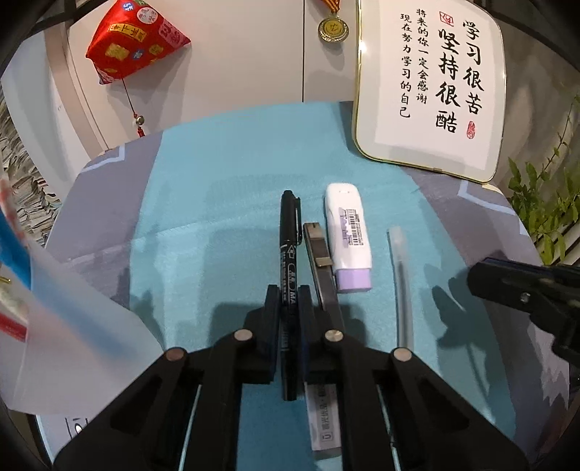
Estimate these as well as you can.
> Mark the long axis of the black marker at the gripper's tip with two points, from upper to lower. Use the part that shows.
column 289, row 190 and column 289, row 400
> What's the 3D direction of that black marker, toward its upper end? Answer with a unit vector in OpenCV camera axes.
[0.00, -0.85, 0.53]
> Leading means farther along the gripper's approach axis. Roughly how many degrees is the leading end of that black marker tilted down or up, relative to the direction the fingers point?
43° up
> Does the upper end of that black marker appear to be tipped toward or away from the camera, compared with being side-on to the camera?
away from the camera
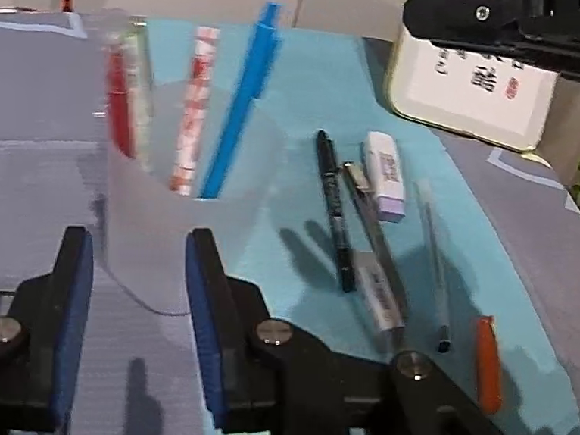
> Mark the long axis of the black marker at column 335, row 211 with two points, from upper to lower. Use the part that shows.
column 320, row 130 and column 347, row 292
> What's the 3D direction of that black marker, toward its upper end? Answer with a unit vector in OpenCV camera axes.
[-0.08, -0.78, 0.62]
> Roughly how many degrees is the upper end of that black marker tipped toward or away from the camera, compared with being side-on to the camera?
39° away from the camera
